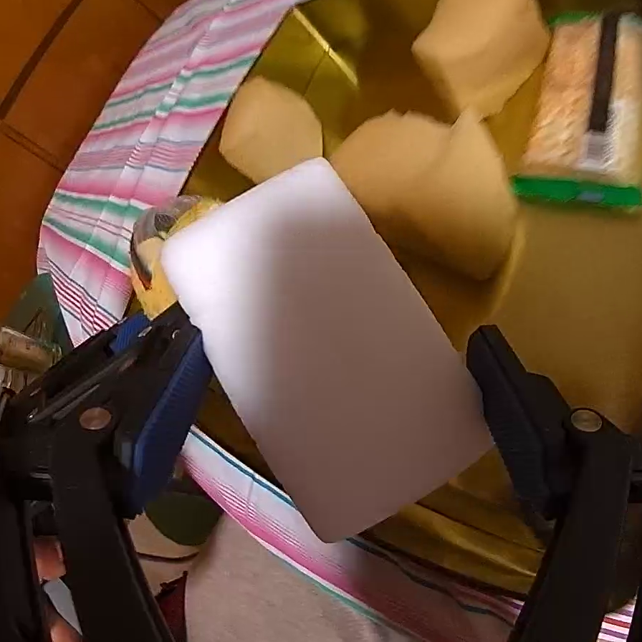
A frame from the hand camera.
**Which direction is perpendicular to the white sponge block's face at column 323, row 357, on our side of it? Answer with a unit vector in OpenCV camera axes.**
(-0.05, -0.13, -0.99)

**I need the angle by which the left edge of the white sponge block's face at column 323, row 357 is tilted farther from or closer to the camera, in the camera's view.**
3° farther from the camera

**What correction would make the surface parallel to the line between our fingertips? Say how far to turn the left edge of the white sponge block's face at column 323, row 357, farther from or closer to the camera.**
Turn it 1° closer to the camera

